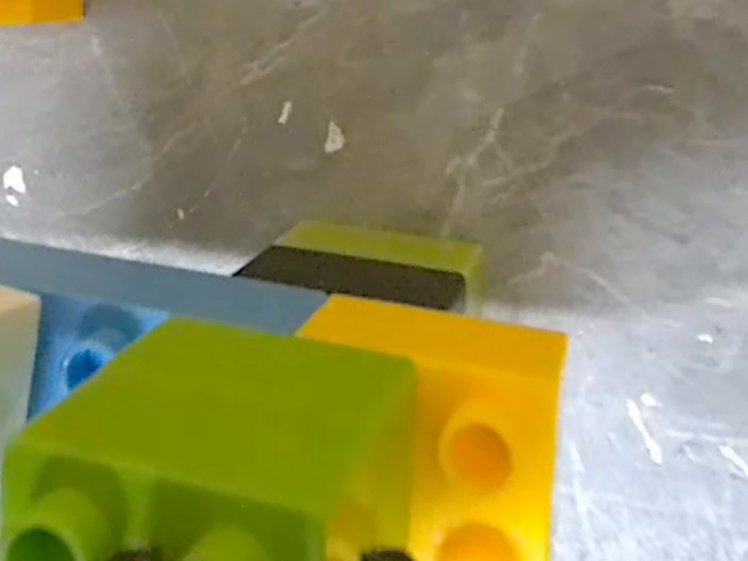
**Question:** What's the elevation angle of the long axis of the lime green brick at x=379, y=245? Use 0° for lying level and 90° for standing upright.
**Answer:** 6°.

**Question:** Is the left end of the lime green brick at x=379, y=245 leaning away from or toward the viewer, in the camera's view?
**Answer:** Away.

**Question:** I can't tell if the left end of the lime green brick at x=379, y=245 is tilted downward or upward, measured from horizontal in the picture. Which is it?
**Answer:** Up.

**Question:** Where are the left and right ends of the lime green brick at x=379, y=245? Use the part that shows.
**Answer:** x=276, y=229 and x=486, y=261

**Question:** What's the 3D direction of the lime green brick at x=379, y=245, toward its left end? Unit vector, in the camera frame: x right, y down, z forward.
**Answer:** [-0.95, -0.13, 0.28]

